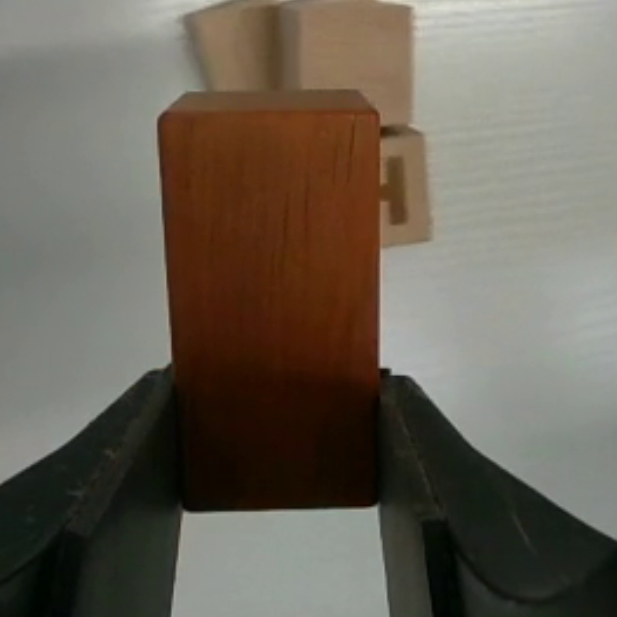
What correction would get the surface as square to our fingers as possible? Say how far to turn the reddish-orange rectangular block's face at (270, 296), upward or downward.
turn it 34° down

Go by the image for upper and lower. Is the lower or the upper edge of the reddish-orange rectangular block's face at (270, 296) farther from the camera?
lower

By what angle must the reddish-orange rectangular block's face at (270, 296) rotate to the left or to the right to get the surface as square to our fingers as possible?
turn it 1° left

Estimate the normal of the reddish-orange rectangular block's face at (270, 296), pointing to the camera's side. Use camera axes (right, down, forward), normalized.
x=0.01, y=0.32, z=-0.95

